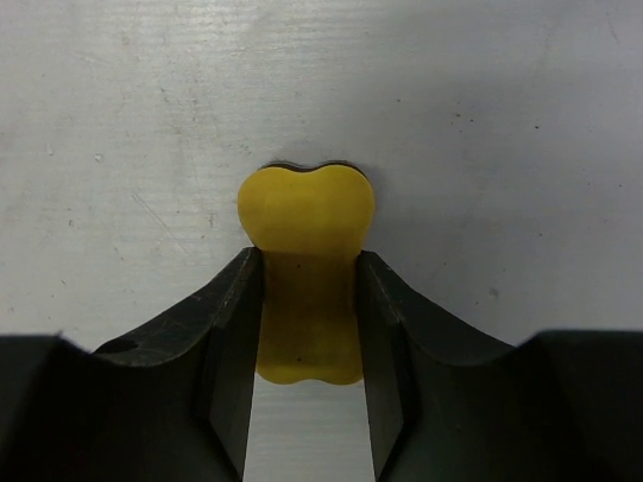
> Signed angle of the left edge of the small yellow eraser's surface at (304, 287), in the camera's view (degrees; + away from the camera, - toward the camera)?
4
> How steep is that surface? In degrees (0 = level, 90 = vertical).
6 degrees
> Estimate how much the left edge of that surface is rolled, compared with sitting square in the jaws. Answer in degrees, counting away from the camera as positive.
3
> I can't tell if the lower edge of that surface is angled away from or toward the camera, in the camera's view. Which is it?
away from the camera
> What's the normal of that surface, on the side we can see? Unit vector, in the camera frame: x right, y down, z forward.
x=-0.03, y=0.27, z=-0.96
